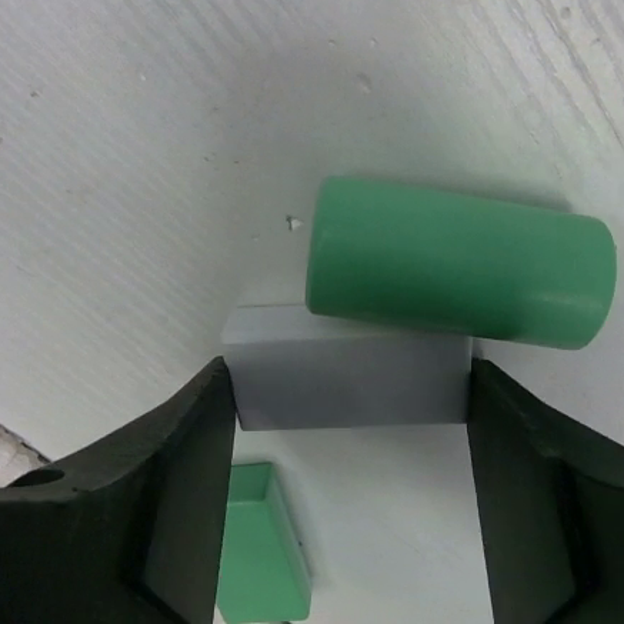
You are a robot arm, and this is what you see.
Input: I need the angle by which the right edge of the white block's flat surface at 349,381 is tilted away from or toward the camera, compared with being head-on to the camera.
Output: 3 deg toward
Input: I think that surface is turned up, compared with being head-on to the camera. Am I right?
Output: No
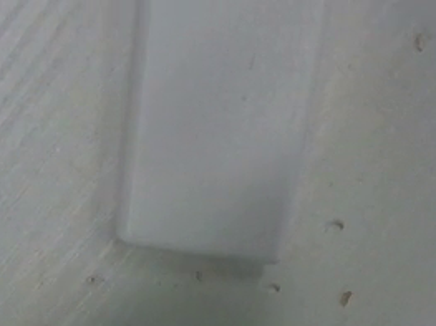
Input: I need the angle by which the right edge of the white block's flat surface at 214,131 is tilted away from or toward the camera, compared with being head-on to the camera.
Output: 5 deg away
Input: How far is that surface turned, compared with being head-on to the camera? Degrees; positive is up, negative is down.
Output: 0
